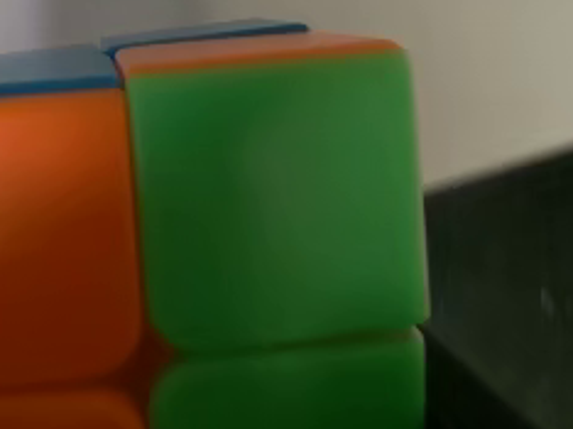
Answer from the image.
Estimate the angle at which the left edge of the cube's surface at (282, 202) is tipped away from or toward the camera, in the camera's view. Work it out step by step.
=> Normal (right, down, forward): (0.21, 0.21, -0.95)
Result: Toward by 12 degrees
